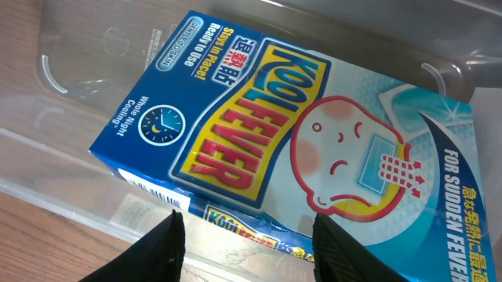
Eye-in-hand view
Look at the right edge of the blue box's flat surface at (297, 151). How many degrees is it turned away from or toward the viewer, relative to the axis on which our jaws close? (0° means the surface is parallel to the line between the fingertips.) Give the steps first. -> Normal (right, down, forward): x=0.09, y=-0.38, z=-0.92
Line between the fingertips: x=1.00, y=0.01, z=0.00
Result: 5 degrees away from the viewer
